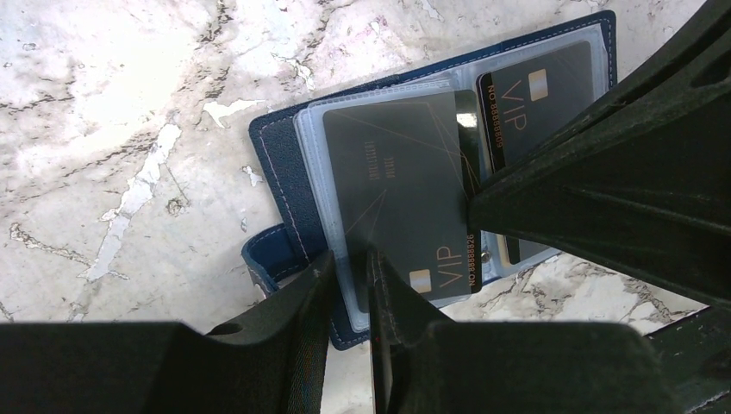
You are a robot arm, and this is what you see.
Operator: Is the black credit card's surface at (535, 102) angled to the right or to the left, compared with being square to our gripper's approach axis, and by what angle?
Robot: to the right by 20°
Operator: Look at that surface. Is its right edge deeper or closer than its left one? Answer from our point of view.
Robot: deeper
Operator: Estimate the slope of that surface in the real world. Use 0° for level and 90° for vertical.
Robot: 2°
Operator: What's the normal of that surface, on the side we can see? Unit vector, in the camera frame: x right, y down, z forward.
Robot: (0.27, 0.20, -0.94)
